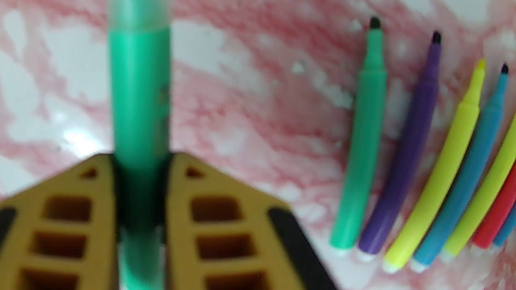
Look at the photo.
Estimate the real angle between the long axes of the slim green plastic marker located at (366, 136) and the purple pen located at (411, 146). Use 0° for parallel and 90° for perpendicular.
11°
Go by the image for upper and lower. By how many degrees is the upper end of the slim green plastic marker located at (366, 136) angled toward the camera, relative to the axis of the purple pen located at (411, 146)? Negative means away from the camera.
4
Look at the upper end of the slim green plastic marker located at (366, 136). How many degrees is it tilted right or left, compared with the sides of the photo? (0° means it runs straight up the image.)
right by 8°
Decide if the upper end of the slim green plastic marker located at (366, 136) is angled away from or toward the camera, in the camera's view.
toward the camera
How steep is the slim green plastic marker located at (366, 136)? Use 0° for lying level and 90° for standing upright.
1°
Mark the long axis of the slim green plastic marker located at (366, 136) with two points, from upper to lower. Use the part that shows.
(374, 17) and (340, 251)
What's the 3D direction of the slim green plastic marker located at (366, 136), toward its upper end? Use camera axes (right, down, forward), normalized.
[0.09, -0.98, -0.20]
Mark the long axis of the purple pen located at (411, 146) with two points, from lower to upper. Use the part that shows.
(365, 253) and (437, 31)
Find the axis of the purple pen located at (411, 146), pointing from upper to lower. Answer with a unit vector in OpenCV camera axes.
[-0.28, 0.94, 0.18]
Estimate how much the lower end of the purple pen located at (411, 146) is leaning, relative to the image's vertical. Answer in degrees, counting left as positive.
18
